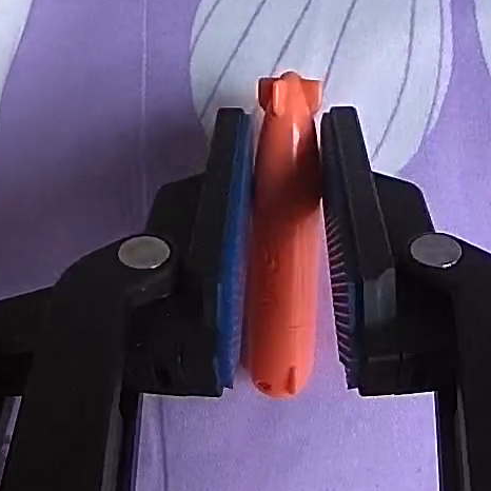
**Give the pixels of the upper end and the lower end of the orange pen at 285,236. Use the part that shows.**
289,73 and 280,397

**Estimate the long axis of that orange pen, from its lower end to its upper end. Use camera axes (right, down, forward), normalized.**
x=0.01, y=-0.92, z=-0.40

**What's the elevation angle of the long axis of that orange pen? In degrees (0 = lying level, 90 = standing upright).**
23°

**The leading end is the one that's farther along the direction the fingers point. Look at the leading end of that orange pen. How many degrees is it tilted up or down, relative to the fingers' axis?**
73° up

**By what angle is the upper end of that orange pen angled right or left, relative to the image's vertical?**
2° right

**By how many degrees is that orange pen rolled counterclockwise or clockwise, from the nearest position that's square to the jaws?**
1° clockwise

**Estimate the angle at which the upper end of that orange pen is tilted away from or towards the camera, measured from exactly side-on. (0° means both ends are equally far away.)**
24° towards the camera

